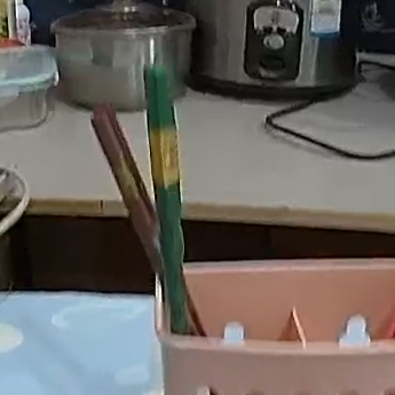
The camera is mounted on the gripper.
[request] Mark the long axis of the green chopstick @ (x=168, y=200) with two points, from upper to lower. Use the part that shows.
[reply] (x=159, y=66) and (x=178, y=335)
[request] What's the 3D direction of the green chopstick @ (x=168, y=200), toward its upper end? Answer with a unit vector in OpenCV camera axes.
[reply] x=-0.04, y=-0.85, z=-0.52
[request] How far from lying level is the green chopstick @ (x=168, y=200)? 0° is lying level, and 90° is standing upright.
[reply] 83°
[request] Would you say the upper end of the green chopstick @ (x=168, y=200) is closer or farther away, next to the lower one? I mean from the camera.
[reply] Closer
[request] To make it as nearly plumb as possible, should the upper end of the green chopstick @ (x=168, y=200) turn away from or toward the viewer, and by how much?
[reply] Turn it 7° away from the viewer
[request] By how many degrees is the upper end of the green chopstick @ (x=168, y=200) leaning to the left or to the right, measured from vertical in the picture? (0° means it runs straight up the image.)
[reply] 4° to the left
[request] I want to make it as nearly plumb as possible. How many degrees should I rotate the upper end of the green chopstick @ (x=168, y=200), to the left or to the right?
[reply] Turn it 2° to the right
